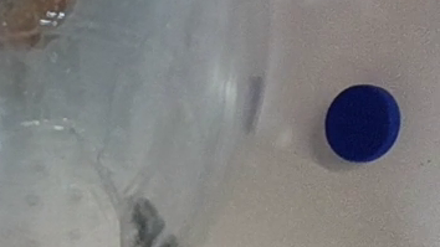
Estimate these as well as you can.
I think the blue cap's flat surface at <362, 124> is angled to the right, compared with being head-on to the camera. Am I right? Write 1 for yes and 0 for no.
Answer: 0
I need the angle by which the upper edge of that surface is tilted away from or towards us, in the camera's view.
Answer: 5° away
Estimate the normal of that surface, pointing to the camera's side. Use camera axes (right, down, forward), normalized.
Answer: (-0.55, -0.11, -0.83)
